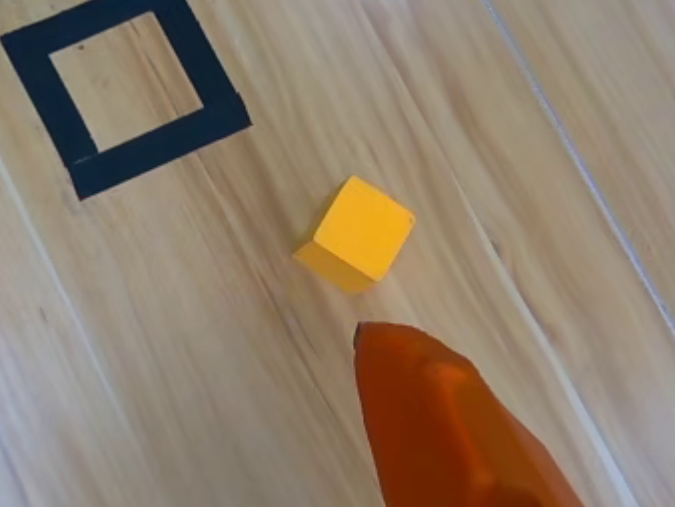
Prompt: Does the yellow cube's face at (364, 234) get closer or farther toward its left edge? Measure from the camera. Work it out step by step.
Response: Normal (right, down, forward): (0.29, -0.19, -0.94)
Result: Closer

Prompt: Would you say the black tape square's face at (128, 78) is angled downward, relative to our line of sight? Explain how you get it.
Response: Normal (right, down, forward): (0.31, -0.21, -0.93)
Result: No

